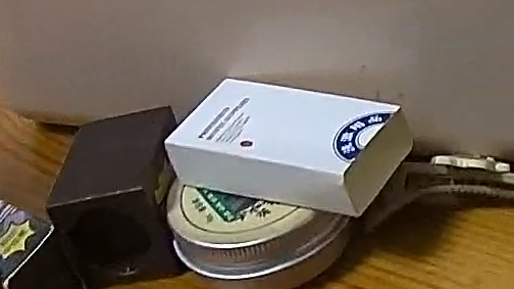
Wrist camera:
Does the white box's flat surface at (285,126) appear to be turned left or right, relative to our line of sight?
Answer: left
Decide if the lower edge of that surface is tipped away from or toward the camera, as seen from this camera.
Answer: toward
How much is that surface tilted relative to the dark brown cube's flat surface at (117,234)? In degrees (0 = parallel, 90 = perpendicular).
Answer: 82°
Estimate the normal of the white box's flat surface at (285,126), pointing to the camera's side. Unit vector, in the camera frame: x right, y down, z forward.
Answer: [-0.25, -0.77, -0.58]
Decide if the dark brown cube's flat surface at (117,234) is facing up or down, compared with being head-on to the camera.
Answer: down
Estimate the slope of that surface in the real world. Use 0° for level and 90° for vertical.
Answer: 84°
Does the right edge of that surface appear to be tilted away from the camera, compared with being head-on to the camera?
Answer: no
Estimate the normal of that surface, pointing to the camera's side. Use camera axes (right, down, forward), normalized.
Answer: [-0.15, 0.51, -0.85]
